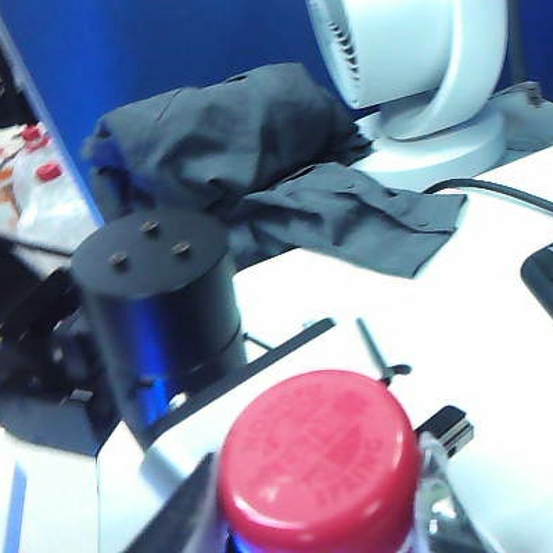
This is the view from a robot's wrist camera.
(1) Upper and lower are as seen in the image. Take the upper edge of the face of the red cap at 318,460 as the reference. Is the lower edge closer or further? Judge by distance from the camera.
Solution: Closer
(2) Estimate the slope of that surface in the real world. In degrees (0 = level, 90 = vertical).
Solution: 9 deg
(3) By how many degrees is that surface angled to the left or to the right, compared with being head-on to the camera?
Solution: Left by 8 deg
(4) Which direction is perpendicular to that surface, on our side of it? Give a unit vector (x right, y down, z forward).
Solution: (-0.14, -0.79, -0.60)
